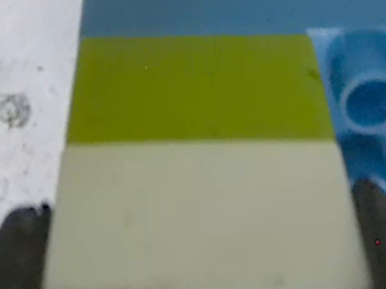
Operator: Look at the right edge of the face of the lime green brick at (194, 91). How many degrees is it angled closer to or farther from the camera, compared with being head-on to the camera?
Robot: 1 degree closer to the camera
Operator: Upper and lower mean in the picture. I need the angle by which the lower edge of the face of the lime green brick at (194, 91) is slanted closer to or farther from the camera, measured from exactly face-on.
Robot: 52 degrees closer to the camera
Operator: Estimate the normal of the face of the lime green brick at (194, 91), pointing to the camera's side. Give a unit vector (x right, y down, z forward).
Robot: (-0.02, -0.75, -0.66)
